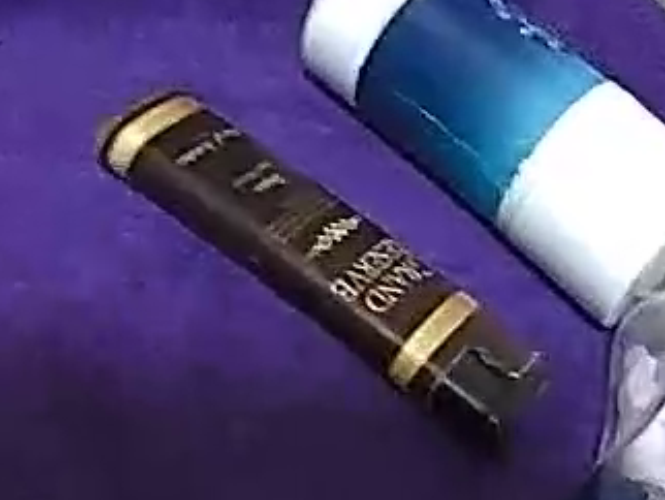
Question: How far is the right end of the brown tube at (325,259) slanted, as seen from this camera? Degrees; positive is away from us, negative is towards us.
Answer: -13

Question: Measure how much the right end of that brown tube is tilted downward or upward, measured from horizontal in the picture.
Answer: 37 degrees downward

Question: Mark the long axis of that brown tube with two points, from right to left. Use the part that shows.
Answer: (523,418) and (118,112)

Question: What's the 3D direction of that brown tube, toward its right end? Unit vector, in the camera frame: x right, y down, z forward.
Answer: (0.78, 0.58, -0.22)

